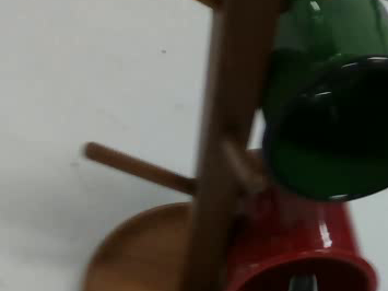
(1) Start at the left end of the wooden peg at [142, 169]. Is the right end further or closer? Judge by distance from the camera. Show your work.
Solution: Ends: right [196, 189]; left [84, 147]
Axis, left to right (right, down, forward): [0.81, 0.36, 0.46]
Result: further
